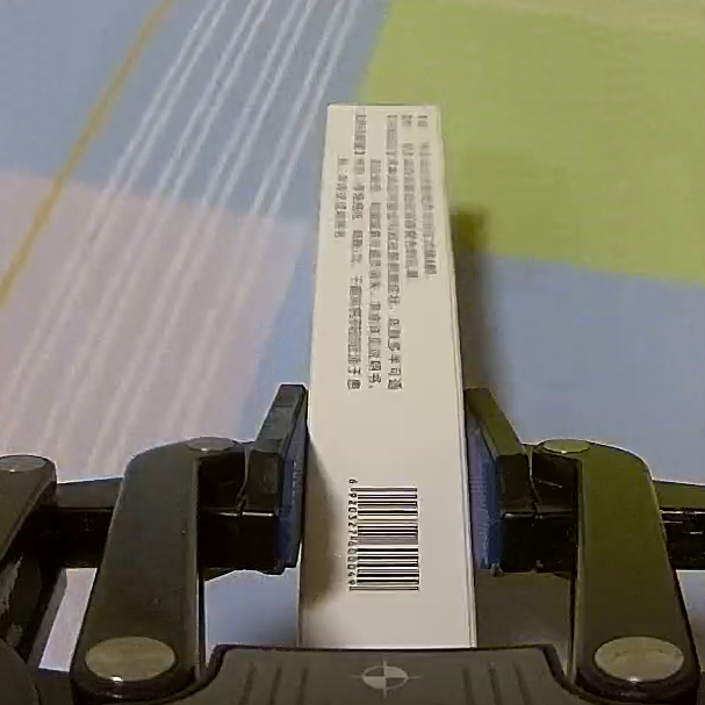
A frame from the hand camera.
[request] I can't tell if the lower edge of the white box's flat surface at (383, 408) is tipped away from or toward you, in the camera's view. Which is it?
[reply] Toward me.
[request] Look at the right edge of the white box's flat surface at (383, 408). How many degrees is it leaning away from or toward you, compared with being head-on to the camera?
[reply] 0°.
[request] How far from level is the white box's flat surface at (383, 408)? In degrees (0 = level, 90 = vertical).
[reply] 8°.
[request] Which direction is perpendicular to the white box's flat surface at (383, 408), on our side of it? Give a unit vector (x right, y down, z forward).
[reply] [-0.03, -0.55, -0.83]
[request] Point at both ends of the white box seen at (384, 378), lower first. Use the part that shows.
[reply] (393, 649) and (376, 104)
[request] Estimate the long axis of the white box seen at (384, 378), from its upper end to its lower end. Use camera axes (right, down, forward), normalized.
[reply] [0.00, 0.83, -0.55]
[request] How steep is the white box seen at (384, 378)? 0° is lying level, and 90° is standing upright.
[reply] 7°.
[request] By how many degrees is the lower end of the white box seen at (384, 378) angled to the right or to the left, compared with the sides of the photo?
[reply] 2° to the right.
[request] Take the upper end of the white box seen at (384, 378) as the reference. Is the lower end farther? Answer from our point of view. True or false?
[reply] False.
